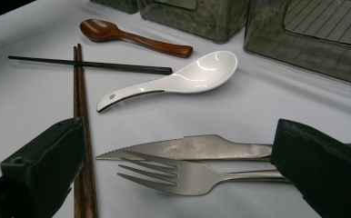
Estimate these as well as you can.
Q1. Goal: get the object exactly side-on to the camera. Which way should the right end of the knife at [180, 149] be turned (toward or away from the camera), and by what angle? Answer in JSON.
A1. {"turn": "away", "degrees": 9}

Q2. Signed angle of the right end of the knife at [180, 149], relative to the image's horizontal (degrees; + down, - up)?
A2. -1

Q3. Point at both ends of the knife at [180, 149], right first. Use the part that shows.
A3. [271, 147] and [96, 151]

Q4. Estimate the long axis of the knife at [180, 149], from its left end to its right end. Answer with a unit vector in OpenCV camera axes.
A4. [0.99, -0.07, -0.14]

